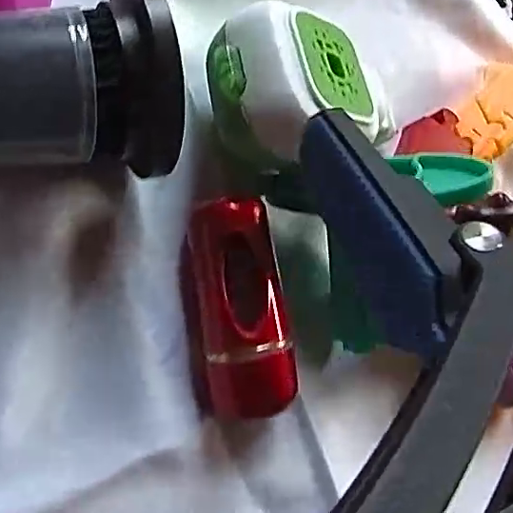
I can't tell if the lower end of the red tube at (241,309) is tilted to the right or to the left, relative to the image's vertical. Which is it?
right
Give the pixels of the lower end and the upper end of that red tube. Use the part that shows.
(256,421) and (221,197)
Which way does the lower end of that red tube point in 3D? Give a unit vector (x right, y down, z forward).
(0.20, 0.98, 0.00)
